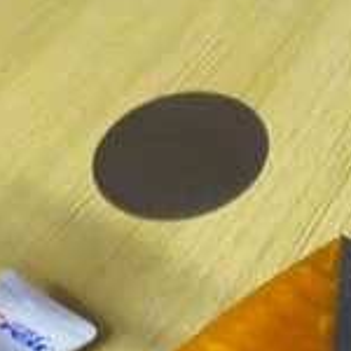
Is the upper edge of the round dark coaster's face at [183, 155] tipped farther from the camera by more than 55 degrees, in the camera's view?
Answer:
Nope
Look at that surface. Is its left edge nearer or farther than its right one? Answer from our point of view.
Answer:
Farther
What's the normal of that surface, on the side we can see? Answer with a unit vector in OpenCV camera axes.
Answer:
(-0.29, -0.58, -0.76)
